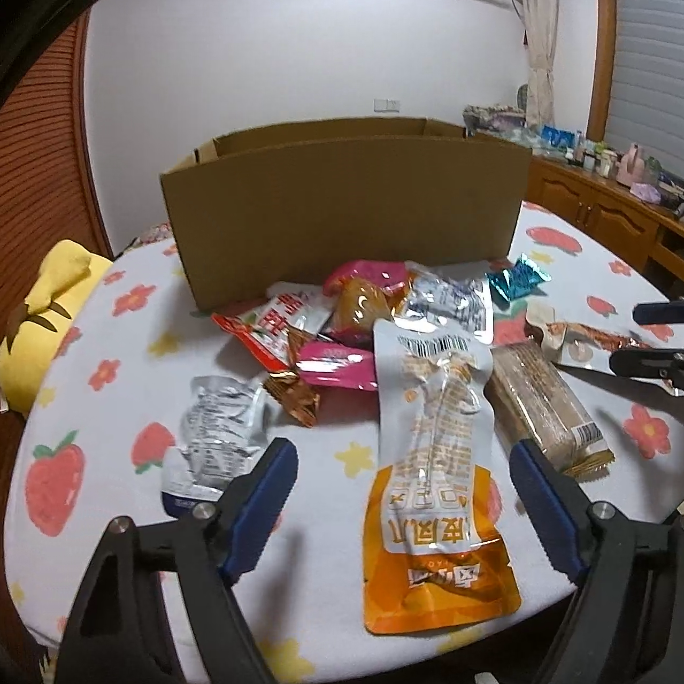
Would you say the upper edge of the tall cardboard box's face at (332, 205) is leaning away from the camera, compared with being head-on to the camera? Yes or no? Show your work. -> Normal (right, down, forward): (0.24, 0.68, -0.69)
Result: no
